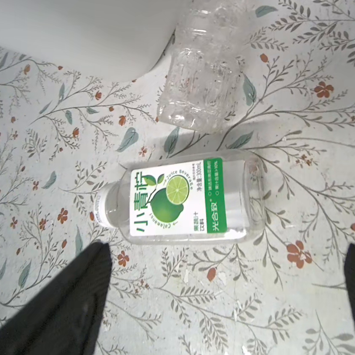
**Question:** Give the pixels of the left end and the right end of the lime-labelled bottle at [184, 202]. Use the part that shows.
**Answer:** [93, 211] and [265, 193]

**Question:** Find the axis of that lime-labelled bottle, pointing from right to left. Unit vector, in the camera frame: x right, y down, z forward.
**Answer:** x=-0.83, y=0.09, z=0.55

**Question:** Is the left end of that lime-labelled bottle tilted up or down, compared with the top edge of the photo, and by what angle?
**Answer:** down by 6 deg

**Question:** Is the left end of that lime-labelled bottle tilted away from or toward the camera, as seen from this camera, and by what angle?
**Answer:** away by 35 deg

